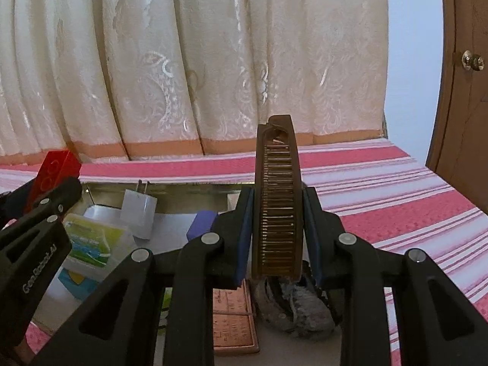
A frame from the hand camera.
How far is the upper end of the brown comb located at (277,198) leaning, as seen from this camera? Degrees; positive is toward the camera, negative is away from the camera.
-29

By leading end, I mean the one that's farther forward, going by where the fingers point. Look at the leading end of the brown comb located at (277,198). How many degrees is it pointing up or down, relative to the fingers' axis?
34° up

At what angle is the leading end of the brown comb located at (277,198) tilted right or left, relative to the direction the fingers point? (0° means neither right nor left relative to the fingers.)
1° left

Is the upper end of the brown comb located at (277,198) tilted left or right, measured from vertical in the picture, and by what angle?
1° left

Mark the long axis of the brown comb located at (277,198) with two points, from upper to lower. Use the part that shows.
(275,115) and (279,280)

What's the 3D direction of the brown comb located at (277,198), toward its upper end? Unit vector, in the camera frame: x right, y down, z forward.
(0.06, -0.87, 0.49)

